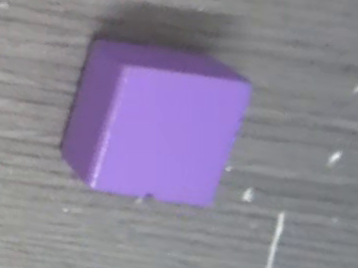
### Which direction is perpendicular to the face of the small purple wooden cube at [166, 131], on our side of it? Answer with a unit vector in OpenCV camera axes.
x=0.49, y=0.44, z=-0.75

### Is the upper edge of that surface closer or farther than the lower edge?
Closer.

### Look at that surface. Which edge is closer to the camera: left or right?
Left.

